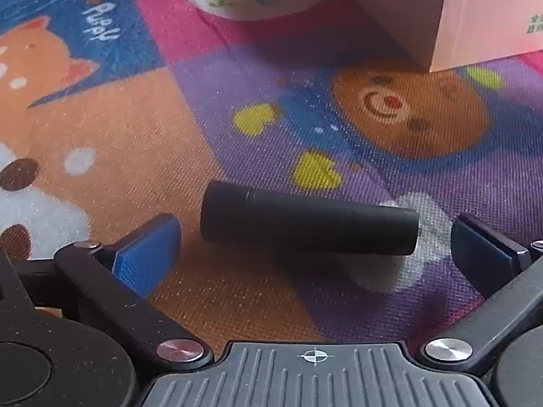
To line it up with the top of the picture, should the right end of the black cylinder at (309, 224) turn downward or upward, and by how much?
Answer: turn it up by 7°
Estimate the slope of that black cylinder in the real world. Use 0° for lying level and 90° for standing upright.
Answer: 8°
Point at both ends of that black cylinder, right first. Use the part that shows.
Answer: (417, 236) and (201, 208)
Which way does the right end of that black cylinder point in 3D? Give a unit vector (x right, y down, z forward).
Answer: [0.99, 0.14, 0.01]
